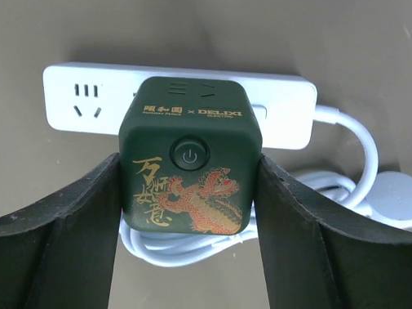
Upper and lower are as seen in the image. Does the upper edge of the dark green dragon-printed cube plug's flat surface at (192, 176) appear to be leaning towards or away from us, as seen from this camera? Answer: Towards.
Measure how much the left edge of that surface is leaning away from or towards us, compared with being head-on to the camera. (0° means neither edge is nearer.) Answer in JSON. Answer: {"direction": "none", "degrees": 0}
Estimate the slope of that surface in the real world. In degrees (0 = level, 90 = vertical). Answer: 6°.
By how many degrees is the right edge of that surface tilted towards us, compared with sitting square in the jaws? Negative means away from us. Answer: 0
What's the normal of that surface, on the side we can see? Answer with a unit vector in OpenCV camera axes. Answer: [0.03, 0.42, -0.91]
